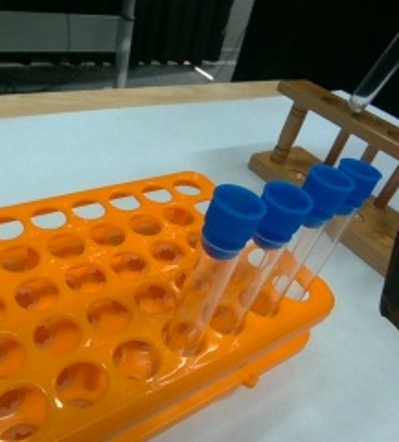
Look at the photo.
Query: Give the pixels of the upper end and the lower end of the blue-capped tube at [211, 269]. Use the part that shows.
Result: [244, 188] and [178, 352]
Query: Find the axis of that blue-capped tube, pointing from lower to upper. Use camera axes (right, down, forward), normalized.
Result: [0.25, -0.74, -0.63]
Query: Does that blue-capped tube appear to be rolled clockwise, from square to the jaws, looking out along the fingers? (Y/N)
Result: Y
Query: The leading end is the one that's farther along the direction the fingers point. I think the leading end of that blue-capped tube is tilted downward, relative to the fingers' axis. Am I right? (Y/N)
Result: Y
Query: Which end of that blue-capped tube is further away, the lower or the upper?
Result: The lower end.
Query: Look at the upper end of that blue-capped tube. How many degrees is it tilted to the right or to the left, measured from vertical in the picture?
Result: To the right by 22 deg.
